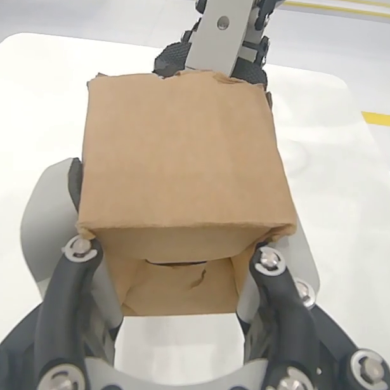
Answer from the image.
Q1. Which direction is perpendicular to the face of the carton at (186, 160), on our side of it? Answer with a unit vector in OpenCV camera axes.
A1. [0.06, -0.55, -0.83]

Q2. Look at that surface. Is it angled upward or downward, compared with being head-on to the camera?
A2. up

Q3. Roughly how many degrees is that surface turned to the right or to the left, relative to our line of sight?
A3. right by 3°

